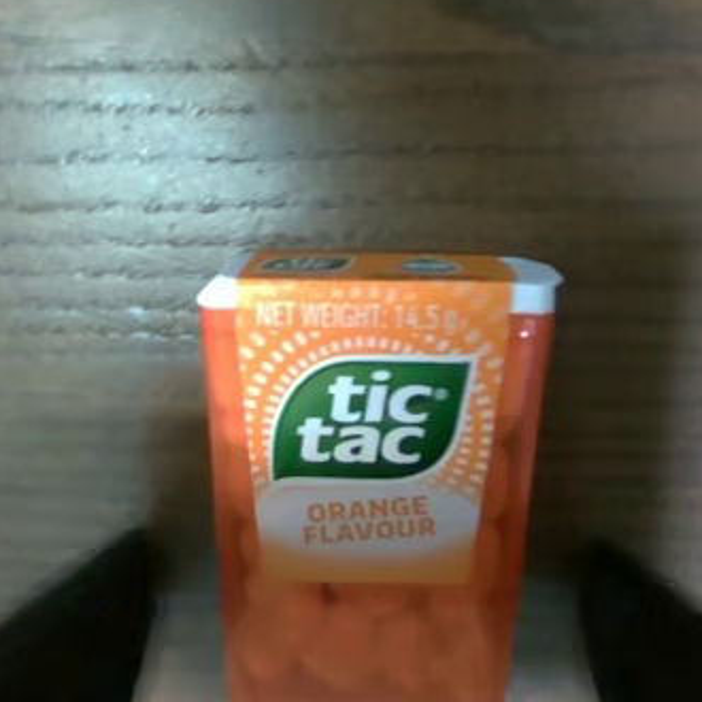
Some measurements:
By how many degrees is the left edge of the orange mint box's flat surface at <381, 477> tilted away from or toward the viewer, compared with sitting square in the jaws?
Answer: 3° toward the viewer.
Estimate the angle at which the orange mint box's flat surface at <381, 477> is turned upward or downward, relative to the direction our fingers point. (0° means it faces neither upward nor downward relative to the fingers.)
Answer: 13° upward.
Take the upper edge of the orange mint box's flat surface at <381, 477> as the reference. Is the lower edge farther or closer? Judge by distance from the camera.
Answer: Farther.
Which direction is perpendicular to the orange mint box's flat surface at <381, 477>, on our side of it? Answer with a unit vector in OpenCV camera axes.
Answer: x=-0.02, y=0.29, z=-0.96
